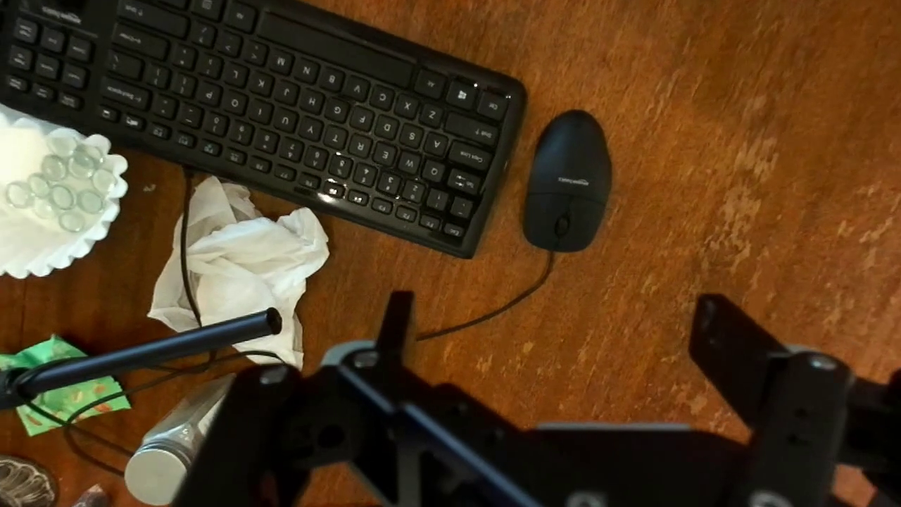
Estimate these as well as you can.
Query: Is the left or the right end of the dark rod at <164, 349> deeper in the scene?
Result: left
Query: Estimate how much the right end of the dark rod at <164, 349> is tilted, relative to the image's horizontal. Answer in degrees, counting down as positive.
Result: -14
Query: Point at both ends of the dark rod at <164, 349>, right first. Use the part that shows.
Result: <281, 319> and <17, 387>
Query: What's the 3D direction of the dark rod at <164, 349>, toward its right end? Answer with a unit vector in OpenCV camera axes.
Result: (0.96, -0.25, -0.14)
